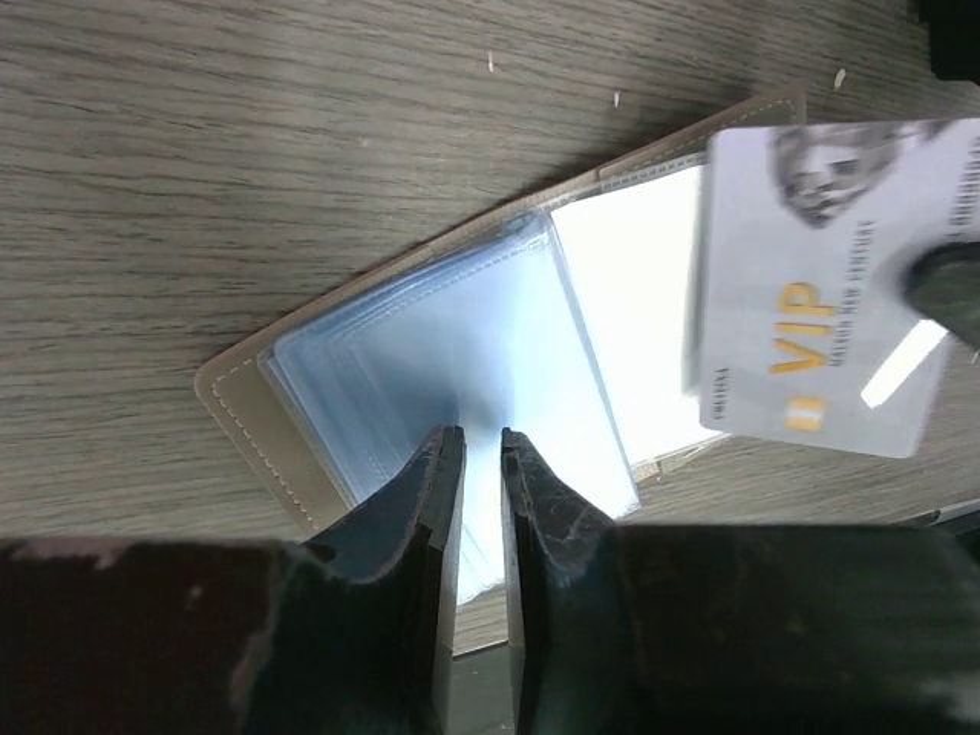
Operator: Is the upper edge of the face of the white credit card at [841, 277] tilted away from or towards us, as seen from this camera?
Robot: Towards
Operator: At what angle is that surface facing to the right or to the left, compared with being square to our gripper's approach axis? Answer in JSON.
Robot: {"direction": "left", "degrees": 31}
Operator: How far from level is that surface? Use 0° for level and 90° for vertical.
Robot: 56°
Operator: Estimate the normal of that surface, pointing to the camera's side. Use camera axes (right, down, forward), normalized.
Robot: x=-0.48, y=0.44, z=-0.76
